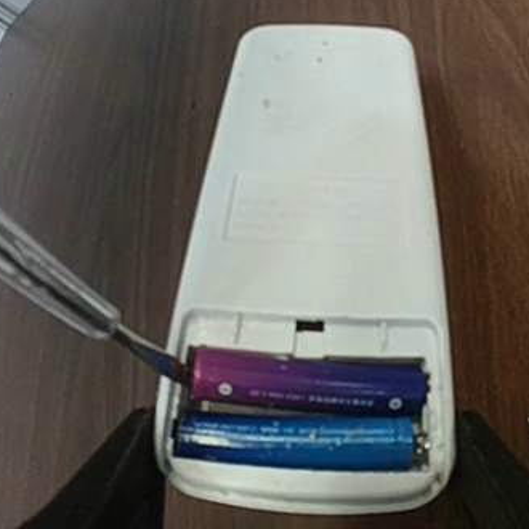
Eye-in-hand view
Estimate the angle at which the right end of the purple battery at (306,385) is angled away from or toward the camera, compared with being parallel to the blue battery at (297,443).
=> 0°
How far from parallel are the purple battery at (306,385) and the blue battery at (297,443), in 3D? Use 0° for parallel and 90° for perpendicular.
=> 2°
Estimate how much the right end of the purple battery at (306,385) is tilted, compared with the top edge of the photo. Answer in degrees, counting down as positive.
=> 5
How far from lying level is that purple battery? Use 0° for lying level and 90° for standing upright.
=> 37°
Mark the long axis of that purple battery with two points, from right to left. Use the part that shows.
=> (426,392) and (188,372)
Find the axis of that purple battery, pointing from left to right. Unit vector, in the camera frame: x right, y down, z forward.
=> x=0.99, y=0.09, z=-0.10
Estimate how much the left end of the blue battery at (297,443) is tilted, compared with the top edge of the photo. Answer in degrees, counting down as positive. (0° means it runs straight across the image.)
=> -3
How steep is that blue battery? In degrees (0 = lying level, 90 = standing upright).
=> 37°
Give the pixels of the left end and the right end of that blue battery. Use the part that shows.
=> (175,432) and (419,445)
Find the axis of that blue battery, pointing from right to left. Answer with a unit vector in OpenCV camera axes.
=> x=-0.99, y=-0.05, z=0.10
